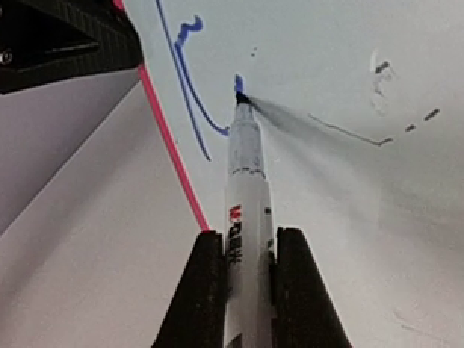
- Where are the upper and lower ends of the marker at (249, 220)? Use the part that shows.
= (246, 92) and (253, 347)
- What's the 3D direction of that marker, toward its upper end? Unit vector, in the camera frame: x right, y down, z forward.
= x=0.01, y=-0.58, z=0.81
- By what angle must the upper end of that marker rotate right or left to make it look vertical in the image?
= turn it 1 degree right
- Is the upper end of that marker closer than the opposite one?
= no
